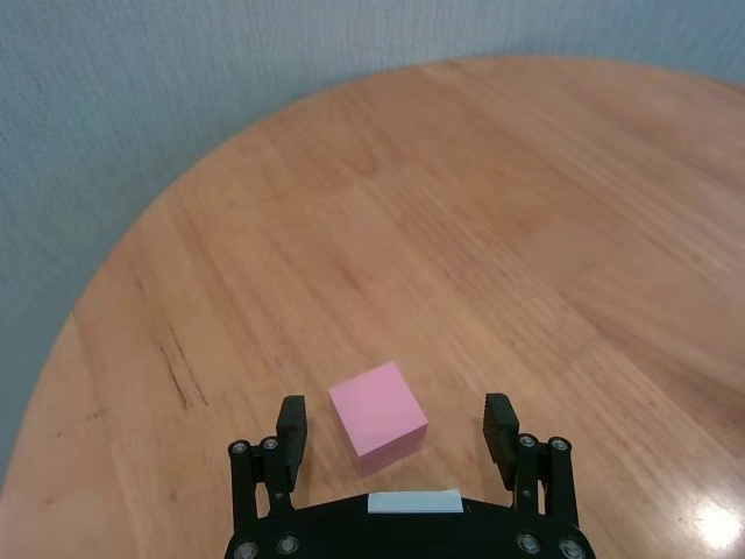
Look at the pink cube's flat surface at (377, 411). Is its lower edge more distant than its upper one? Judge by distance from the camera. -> no
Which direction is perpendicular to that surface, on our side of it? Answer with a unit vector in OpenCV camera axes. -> [0.00, -0.60, -0.80]
